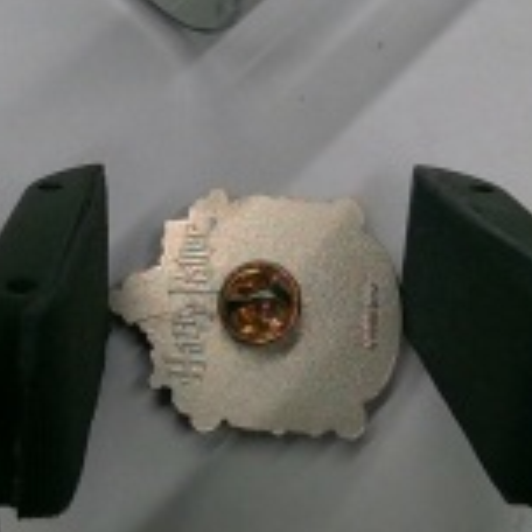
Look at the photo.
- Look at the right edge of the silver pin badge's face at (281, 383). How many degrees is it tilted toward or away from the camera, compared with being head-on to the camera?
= 5° away
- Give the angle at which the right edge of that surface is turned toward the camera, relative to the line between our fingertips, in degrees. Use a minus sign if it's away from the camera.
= 0
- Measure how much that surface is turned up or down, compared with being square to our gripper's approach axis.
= 34° up
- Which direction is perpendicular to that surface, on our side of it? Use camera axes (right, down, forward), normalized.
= (0.07, -0.23, -0.97)
